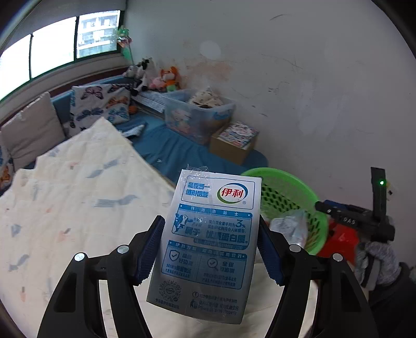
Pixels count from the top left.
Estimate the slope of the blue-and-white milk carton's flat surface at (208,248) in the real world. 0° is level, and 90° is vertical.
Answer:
19 degrees.
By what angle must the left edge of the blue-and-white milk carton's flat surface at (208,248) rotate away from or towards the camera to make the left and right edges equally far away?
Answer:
Turn it towards the camera by 7 degrees.
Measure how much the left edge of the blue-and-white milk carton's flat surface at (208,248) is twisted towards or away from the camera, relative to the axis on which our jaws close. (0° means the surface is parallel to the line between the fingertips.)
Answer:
Away from the camera by 8 degrees.
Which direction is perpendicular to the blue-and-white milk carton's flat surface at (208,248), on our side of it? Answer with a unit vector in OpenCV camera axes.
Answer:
x=-0.12, y=-0.58, z=-0.81
